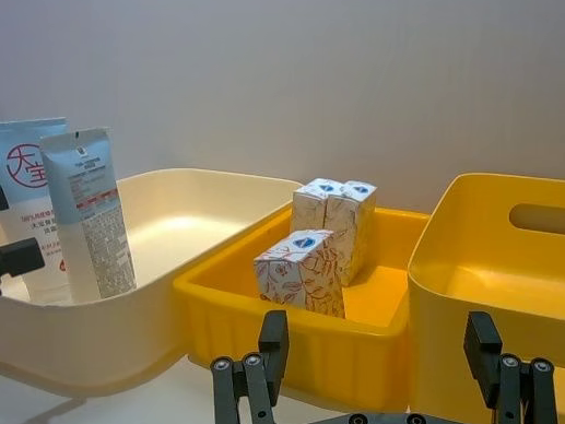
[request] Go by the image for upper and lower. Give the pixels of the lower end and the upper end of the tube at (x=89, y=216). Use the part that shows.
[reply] (x=103, y=298) and (x=73, y=129)
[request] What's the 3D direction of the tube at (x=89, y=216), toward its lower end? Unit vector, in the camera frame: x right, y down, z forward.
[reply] (0.05, 0.98, 0.20)
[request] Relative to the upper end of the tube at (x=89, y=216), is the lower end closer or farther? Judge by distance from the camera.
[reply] Farther
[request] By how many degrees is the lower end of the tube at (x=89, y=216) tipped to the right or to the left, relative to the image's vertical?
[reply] Right by 10 deg
